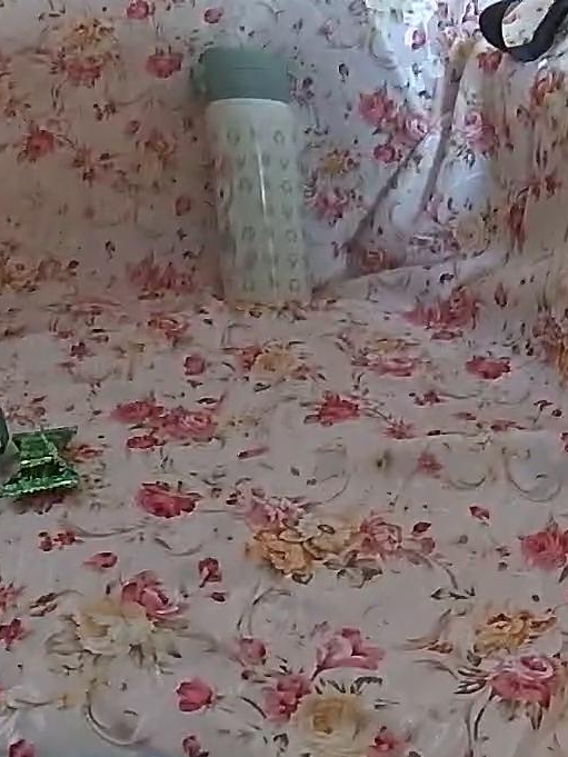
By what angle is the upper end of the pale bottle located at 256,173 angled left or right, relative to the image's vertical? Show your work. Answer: Ends: upper 235,45; lower 268,303
Result: left by 7 degrees
